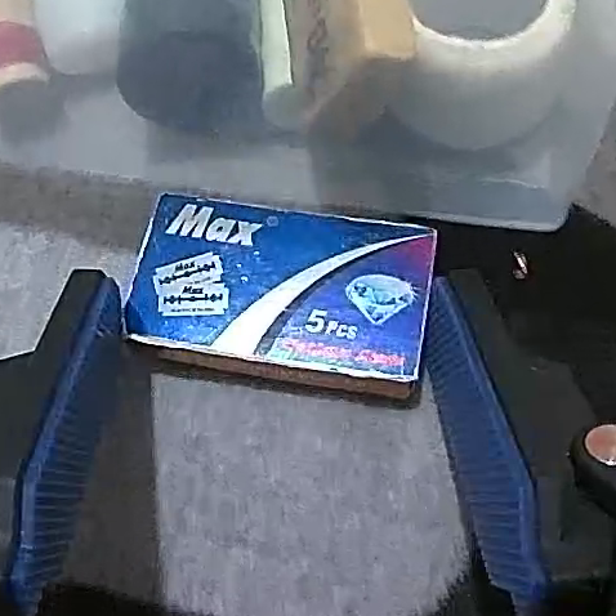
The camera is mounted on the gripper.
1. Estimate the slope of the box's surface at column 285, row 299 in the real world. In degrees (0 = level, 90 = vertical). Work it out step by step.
Normal (right, down, forward): x=-0.10, y=-0.30, z=-0.95
Up: x=-0.09, y=-0.40, z=-0.91
Result: 7 deg
